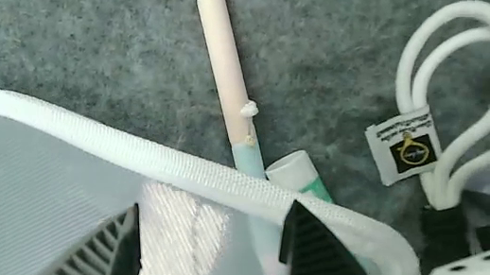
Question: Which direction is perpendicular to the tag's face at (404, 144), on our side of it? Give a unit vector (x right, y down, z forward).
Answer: x=0.06, y=0.03, z=-1.00

